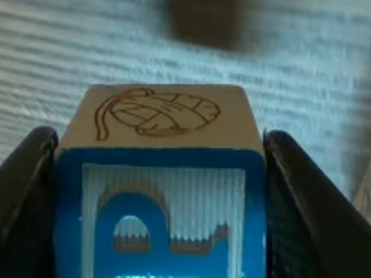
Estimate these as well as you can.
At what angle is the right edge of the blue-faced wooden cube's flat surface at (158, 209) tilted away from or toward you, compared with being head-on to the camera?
1 degree away

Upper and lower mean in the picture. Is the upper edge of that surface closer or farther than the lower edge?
closer

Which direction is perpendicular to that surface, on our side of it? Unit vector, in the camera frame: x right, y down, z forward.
x=0.06, y=0.35, z=-0.93

